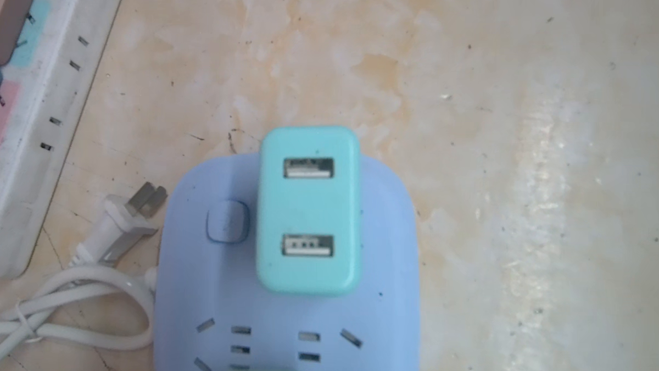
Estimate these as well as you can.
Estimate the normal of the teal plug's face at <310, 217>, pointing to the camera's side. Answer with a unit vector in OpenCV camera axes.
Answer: (-0.03, -0.21, -0.98)
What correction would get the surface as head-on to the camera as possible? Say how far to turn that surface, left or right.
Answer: Turn it 5 deg right
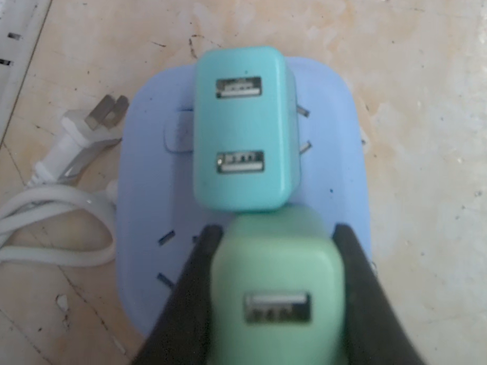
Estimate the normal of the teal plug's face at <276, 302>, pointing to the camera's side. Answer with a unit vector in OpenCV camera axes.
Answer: (-0.11, 0.15, -0.98)
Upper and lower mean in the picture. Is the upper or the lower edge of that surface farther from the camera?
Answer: The lower edge
